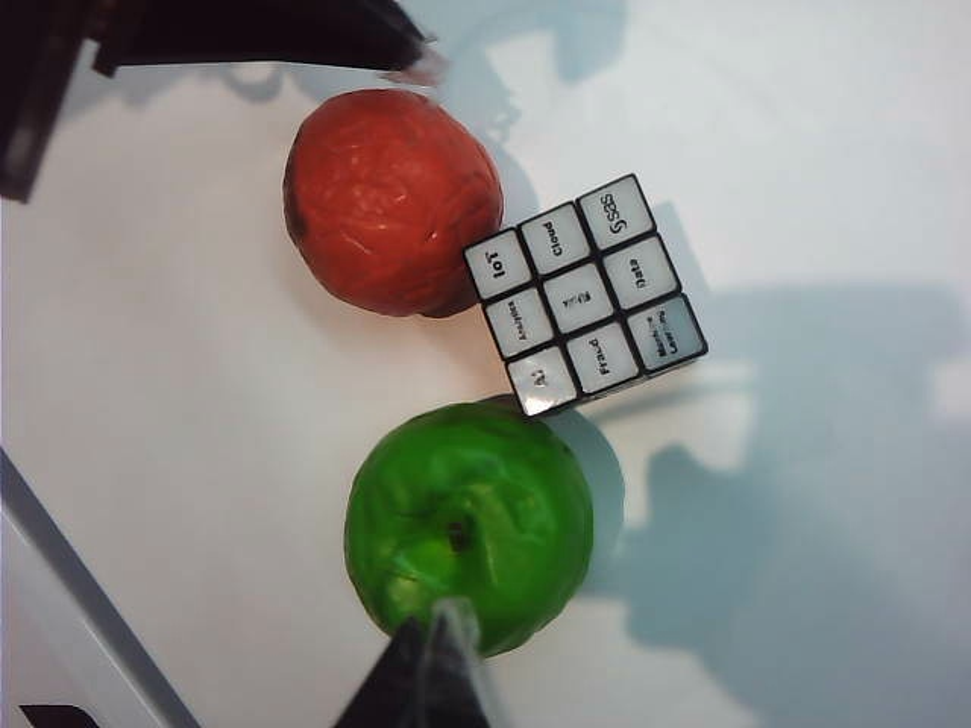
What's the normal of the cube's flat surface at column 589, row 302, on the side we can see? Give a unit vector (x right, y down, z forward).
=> (-0.23, -0.02, -0.97)
